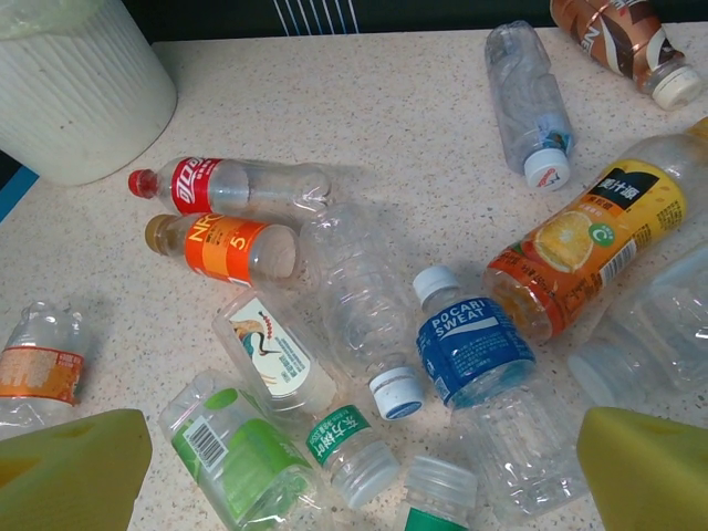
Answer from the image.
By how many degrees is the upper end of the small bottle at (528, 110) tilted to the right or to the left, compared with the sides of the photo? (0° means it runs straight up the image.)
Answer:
left by 17°
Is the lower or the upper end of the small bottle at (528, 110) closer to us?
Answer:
lower
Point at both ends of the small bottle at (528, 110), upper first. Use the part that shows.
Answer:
(502, 25) and (553, 190)
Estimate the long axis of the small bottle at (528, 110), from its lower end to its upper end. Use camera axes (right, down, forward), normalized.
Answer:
(-0.04, -0.89, 0.45)
